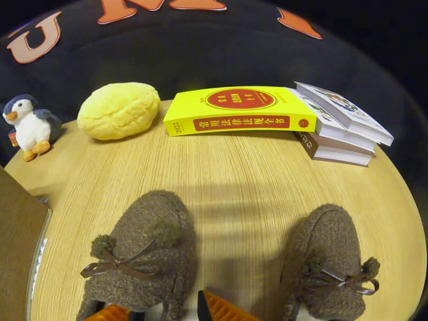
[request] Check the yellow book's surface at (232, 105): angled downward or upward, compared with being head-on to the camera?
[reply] Up.
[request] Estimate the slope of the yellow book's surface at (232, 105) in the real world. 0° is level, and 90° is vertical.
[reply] 9 deg.
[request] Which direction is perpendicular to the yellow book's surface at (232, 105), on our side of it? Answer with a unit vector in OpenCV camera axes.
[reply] [-0.15, -0.73, -0.67]
